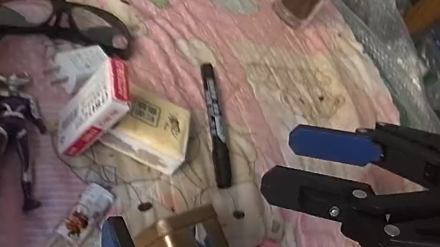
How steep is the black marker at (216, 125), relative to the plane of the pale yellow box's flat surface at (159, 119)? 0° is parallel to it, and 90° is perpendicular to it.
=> 6 degrees
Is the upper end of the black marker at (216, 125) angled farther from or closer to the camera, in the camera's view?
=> farther from the camera
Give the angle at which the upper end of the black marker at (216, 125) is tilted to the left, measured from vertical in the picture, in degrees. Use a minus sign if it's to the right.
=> 9
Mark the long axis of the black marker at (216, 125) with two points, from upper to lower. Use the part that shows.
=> (205, 64) and (224, 188)
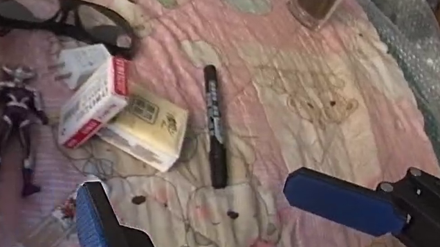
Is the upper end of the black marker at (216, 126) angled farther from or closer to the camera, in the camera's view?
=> farther from the camera
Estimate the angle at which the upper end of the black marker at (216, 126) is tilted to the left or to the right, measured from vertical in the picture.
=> to the left by 5 degrees
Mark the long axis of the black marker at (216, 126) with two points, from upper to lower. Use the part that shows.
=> (209, 64) and (219, 188)
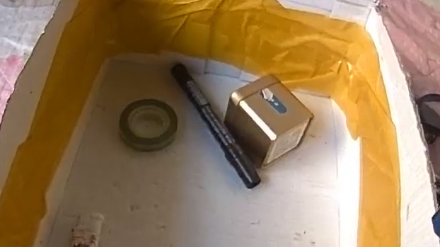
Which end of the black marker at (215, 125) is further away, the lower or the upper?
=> the upper end
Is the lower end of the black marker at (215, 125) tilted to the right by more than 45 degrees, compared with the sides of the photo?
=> no
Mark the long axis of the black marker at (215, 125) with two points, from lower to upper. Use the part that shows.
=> (256, 186) and (174, 64)
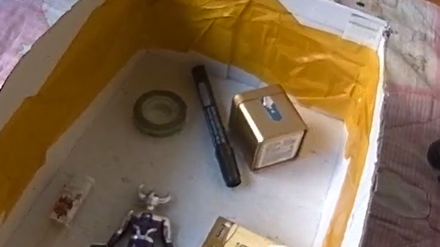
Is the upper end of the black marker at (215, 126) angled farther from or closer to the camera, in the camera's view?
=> farther from the camera
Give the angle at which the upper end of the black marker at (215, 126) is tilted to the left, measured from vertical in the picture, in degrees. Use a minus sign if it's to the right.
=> 18
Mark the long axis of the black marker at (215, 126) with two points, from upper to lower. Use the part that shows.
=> (196, 65) and (234, 187)
